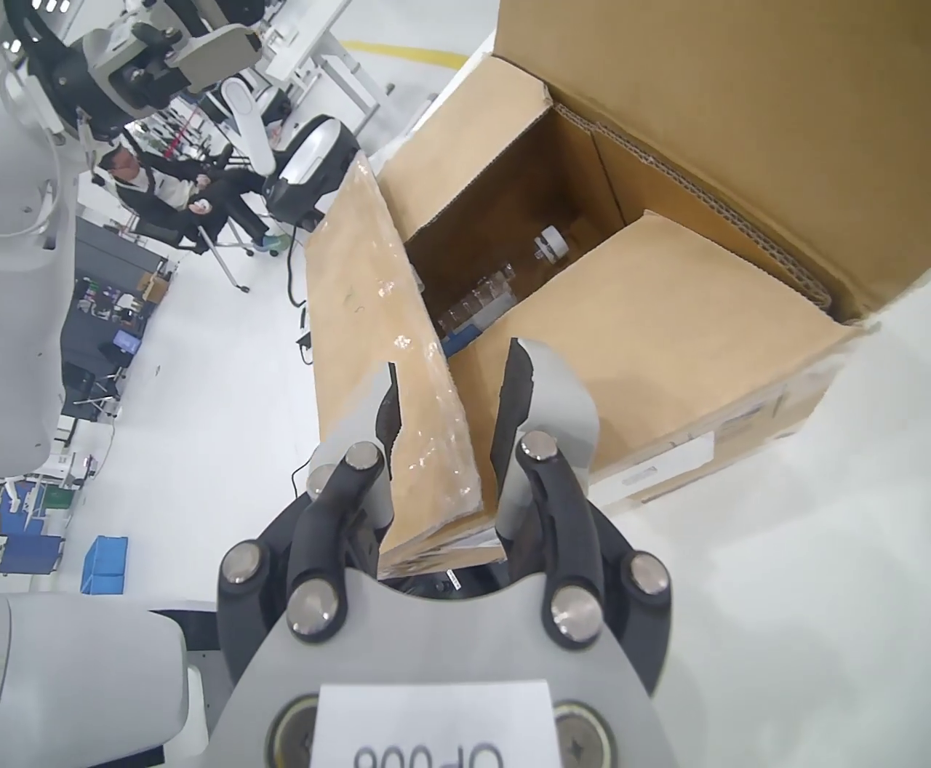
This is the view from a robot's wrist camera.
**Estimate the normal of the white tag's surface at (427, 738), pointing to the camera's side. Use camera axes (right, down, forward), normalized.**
(0.03, -0.79, -0.61)

